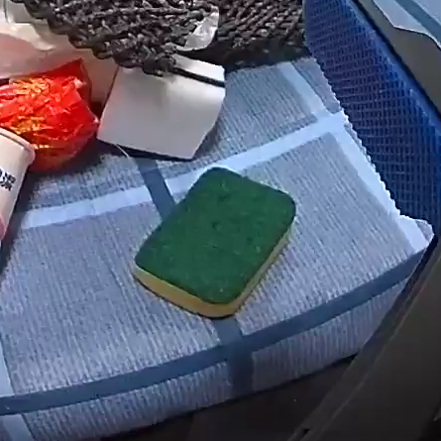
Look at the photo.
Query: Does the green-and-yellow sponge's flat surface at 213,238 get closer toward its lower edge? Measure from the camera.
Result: yes
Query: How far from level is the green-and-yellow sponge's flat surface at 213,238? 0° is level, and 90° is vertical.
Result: 3°
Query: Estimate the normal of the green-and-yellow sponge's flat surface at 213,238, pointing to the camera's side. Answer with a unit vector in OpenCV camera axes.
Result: x=0.04, y=-0.47, z=-0.88
